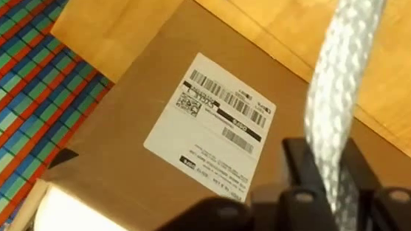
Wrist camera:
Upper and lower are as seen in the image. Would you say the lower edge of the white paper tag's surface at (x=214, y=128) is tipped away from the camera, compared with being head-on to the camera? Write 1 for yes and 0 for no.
0
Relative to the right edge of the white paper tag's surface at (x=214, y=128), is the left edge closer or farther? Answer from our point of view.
Closer.
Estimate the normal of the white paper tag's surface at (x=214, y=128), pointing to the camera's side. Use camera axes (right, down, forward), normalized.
x=0.48, y=-0.58, z=-0.66
